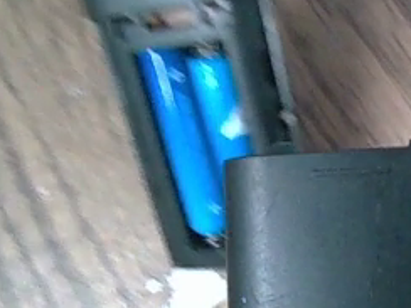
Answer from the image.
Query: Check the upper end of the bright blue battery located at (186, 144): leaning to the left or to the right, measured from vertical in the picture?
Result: Left
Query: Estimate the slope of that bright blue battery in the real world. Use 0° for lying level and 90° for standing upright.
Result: 29°
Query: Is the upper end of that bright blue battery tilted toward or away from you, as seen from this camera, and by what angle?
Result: 9° toward
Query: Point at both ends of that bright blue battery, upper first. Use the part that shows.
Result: (159, 47) and (212, 236)
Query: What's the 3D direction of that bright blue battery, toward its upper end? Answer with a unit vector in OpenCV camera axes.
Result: [-0.25, -0.95, -0.17]
